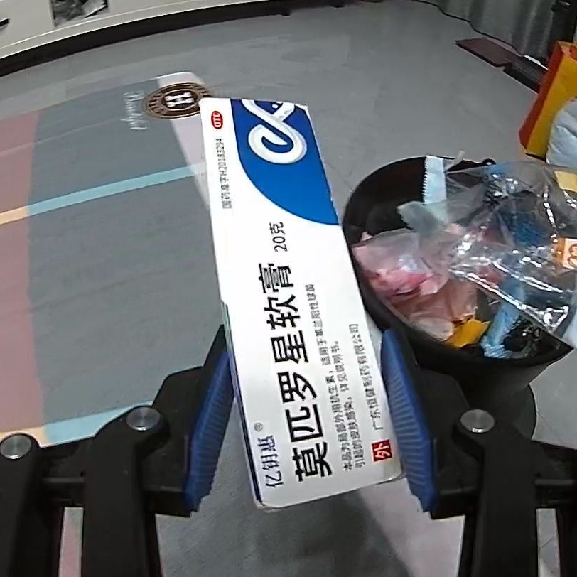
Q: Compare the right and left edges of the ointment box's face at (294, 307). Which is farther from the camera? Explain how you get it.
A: Normal (right, down, forward): [0.25, -0.41, -0.88]
Result: Right.
